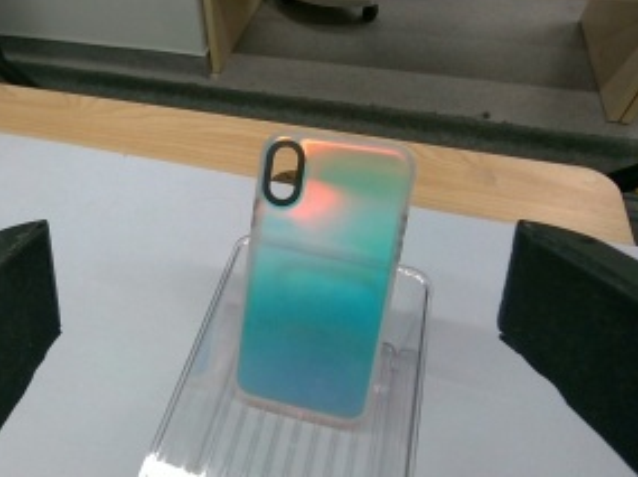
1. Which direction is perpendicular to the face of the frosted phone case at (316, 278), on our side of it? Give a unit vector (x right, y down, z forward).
[-0.08, 0.23, -0.97]
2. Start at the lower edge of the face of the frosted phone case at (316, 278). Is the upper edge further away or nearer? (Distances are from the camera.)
nearer
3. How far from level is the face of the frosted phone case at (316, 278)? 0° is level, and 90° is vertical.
53°
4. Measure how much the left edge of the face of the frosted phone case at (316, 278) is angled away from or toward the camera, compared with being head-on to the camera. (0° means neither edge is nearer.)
away by 5°
